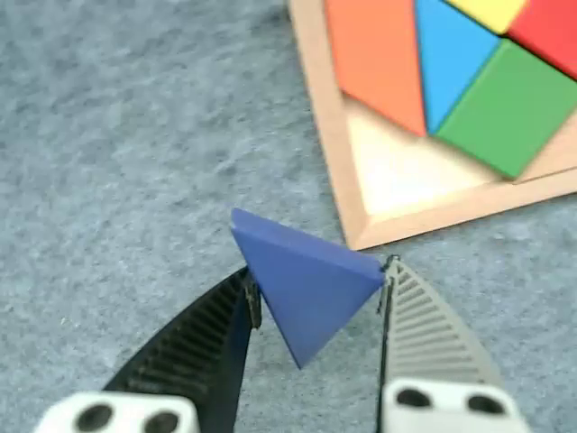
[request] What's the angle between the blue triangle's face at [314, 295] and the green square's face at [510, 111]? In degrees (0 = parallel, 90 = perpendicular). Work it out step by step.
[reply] Normal (right, down, forward): (-0.01, 0.49, -0.87)
Other normal: (-0.03, 0.40, -0.92)
Result: 6°
